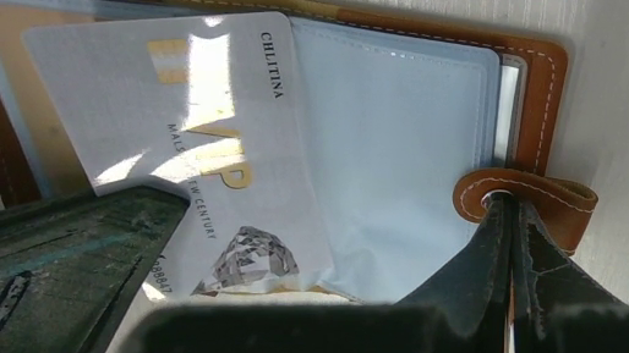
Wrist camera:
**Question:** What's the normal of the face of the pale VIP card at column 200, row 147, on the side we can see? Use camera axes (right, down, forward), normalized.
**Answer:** [0.02, 0.50, -0.87]

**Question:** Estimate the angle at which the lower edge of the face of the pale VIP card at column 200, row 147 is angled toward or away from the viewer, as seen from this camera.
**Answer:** 27° away from the viewer

